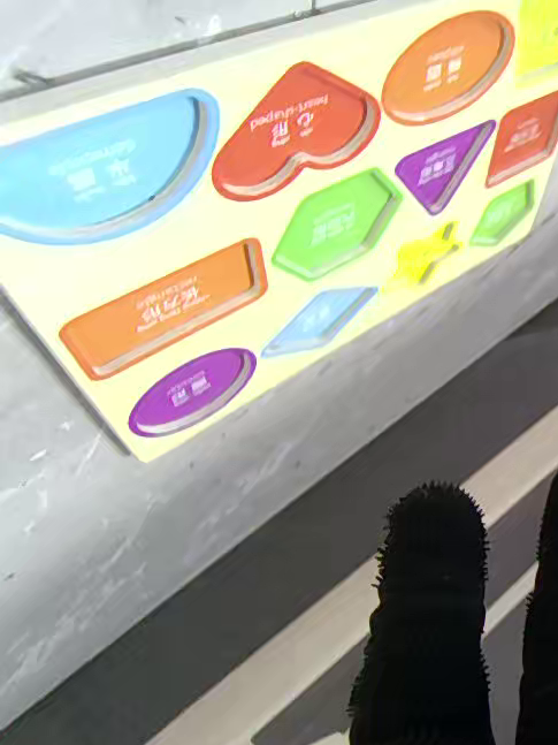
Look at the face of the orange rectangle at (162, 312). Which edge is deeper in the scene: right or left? Right.
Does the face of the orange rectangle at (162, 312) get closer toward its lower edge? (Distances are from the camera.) No.
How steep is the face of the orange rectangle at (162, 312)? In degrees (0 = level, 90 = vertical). 1°.
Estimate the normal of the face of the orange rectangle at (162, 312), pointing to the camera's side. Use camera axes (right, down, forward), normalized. (0.61, 0.69, -0.38)
